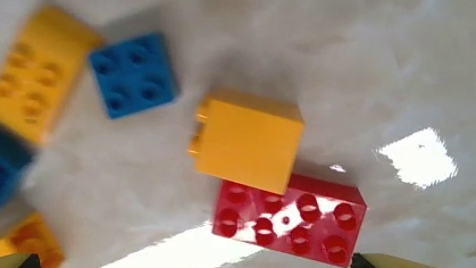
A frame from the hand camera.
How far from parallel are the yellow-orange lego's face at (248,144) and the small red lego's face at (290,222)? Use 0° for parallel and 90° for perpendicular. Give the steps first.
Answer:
Normal (right, down, forward): [-0.03, 0.25, -0.97]
Other normal: [-0.05, 0.28, -0.96]
Result: 2°
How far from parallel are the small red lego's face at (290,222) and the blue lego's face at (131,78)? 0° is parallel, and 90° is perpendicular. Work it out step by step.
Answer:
Normal (right, down, forward): [-0.05, 0.28, -0.96]
Other normal: [-0.04, 0.22, -0.98]
Result: 4°
